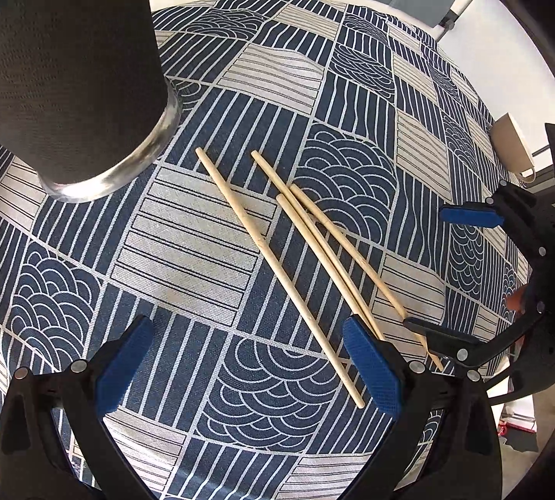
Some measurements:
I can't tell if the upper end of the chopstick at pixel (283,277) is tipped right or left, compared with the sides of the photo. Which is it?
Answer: left
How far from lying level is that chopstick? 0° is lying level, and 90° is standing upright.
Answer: 0 deg
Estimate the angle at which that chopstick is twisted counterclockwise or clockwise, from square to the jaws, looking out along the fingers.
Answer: counterclockwise by 35 deg
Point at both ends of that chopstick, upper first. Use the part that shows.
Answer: (197,148) and (363,407)
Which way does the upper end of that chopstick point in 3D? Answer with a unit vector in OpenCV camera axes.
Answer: (-0.54, -0.84, -0.01)
